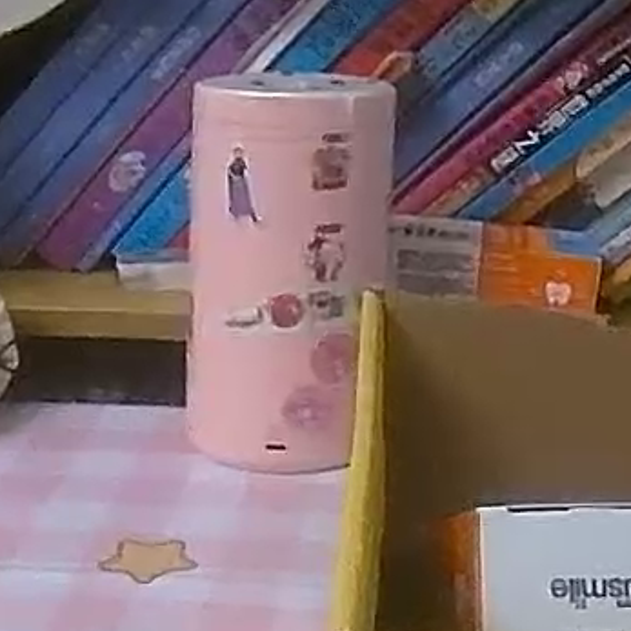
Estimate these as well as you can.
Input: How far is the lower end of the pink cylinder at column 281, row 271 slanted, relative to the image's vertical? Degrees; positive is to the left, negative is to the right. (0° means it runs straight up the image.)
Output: 3
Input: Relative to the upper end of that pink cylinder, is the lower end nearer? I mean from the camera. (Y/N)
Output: N
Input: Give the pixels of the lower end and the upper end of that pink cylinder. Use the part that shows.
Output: column 272, row 471 and column 292, row 73
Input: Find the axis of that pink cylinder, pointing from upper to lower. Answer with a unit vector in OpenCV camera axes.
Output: x=-0.05, y=0.96, z=0.26
